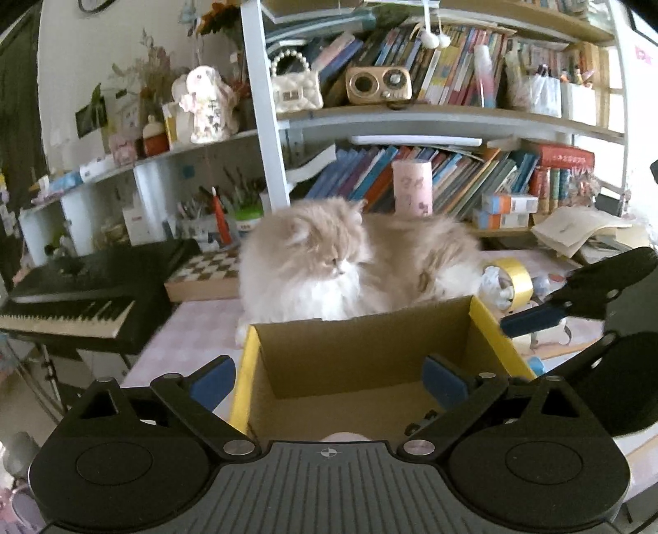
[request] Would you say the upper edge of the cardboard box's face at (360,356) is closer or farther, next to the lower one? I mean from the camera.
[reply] closer
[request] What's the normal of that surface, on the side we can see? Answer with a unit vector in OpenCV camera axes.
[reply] [0.04, 0.37, -0.93]
